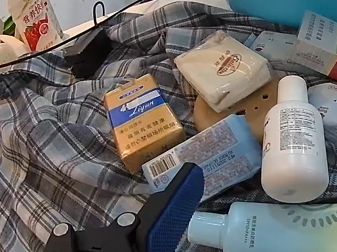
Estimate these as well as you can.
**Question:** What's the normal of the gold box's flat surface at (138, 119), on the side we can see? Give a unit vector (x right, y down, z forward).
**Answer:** (-0.29, -0.66, -0.69)

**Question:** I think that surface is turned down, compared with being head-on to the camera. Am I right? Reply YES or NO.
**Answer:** NO

